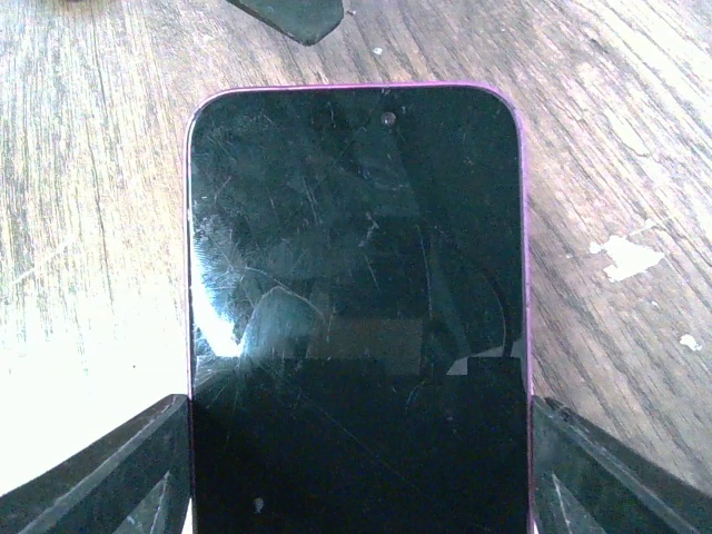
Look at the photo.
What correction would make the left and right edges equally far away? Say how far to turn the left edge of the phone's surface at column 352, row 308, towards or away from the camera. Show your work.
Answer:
Normal (right, down, forward): (-0.02, 0.00, -1.00)
Result: turn it towards the camera by 2°
